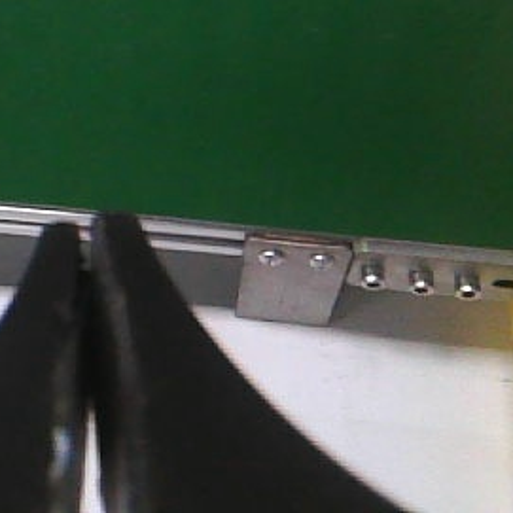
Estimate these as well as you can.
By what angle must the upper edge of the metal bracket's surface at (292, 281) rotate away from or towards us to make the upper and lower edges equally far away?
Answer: Turn it 67° away from us.
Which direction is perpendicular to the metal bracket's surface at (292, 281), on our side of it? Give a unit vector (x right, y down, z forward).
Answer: (-0.05, 0.91, -0.41)
